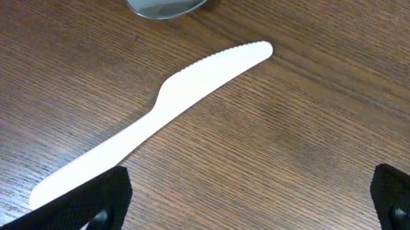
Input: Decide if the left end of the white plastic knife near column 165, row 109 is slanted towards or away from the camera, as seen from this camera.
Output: Away from the camera.
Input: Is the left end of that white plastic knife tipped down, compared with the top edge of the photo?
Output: Yes.
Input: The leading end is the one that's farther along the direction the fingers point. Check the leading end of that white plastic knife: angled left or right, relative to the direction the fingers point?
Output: Right.
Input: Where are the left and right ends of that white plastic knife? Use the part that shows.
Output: column 32, row 209 and column 264, row 35
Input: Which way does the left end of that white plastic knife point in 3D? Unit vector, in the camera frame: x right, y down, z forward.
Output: [-0.78, 0.59, 0.19]
